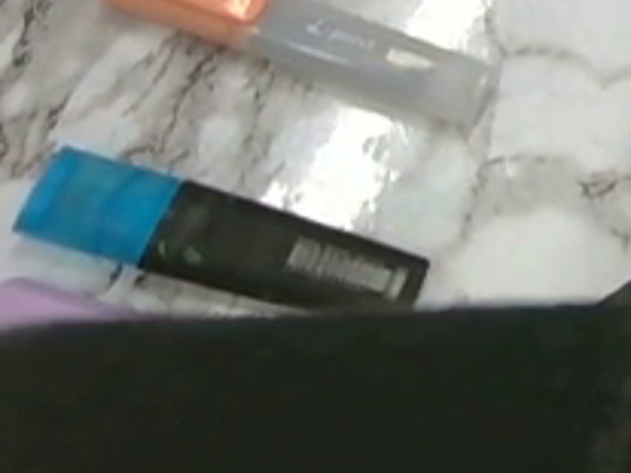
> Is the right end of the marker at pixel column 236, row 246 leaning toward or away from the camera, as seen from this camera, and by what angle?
toward by 5 degrees
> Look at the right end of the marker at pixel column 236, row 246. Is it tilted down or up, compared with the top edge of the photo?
down
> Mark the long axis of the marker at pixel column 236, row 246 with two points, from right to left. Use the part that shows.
column 417, row 293 and column 30, row 192
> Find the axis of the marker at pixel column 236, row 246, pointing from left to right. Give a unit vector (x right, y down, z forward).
x=0.94, y=0.33, z=-0.03
